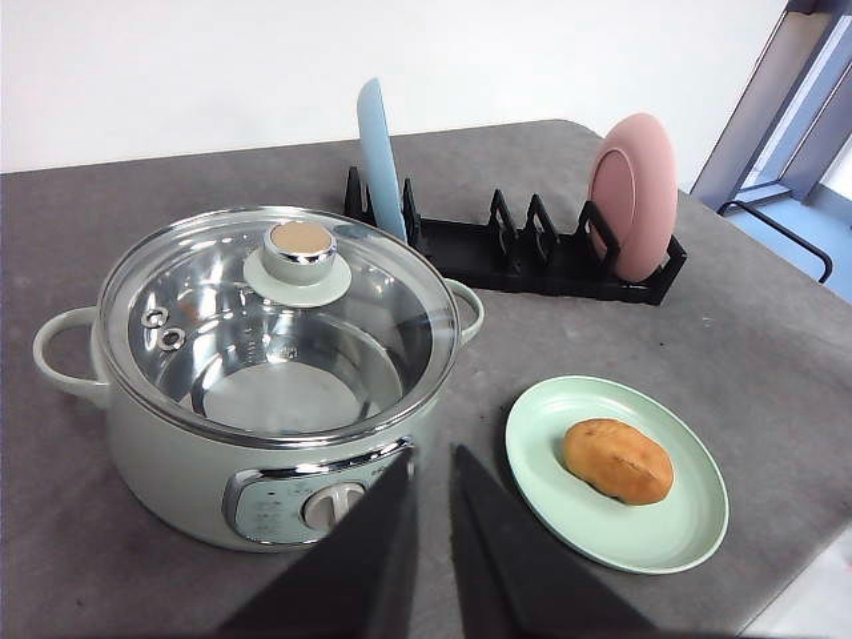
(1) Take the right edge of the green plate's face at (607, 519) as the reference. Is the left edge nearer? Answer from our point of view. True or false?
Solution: True.
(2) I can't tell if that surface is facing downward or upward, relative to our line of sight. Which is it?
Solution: Up.
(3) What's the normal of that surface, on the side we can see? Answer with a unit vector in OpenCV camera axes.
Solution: x=0.19, y=-0.73, z=-0.66
